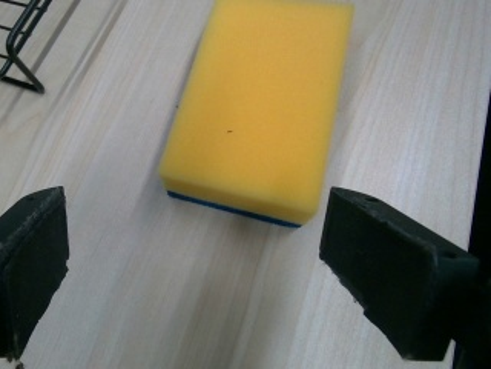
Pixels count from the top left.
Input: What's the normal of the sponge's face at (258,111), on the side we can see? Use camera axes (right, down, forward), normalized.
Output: x=0.09, y=-0.32, z=-0.94
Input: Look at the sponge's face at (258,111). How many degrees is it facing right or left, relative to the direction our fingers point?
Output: left by 10°
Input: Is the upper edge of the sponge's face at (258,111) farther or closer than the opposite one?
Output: farther
